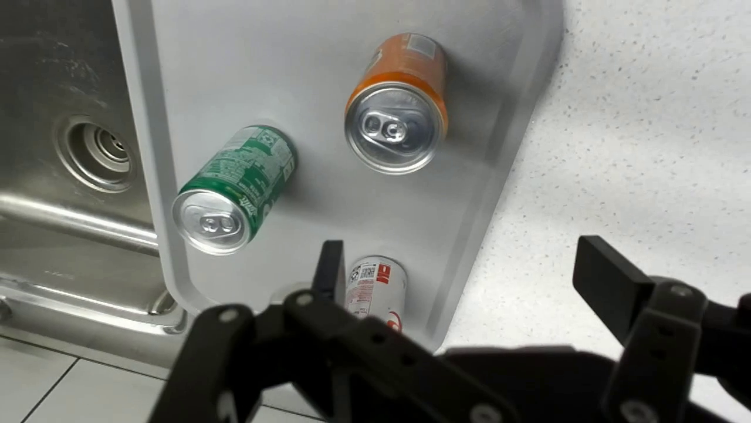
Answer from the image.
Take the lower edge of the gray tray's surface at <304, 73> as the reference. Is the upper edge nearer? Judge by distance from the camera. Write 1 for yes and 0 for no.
1

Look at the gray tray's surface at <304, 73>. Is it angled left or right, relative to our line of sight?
Left.

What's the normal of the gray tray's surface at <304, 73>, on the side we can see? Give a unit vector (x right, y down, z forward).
x=-0.15, y=0.57, z=-0.81

